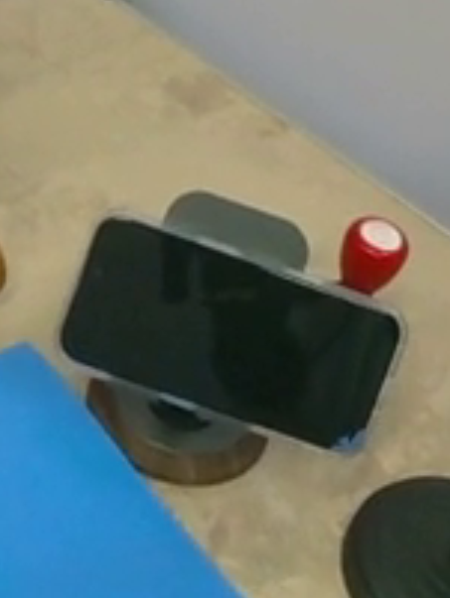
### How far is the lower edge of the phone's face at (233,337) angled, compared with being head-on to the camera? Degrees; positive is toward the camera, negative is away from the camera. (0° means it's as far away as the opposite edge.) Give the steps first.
Normal (right, down, forward): [-0.02, 0.10, -1.00]
Result: -7

